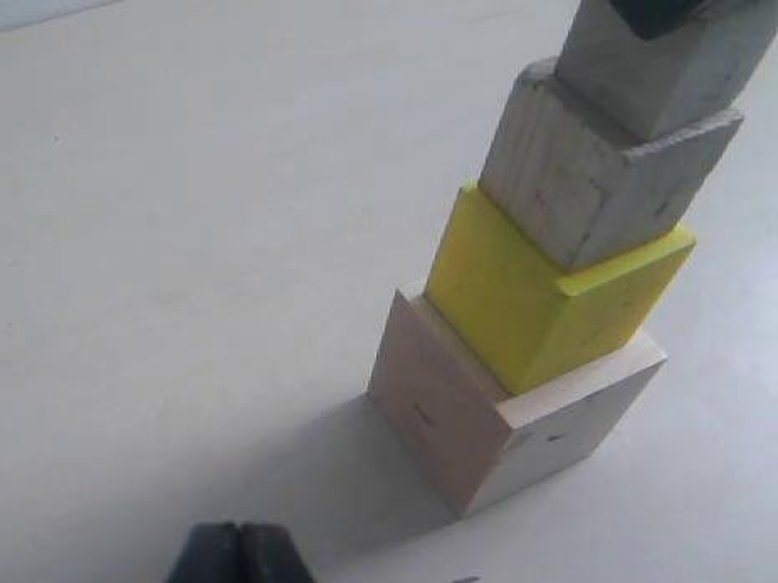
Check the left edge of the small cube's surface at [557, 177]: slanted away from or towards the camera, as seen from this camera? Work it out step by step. Normal (right, down, forward): x=-0.79, y=0.31, z=-0.52
Result: Away.
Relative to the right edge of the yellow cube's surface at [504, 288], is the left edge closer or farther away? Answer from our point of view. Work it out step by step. Normal (right, down, forward): x=-0.80, y=0.31, z=-0.51
Result: Farther away.
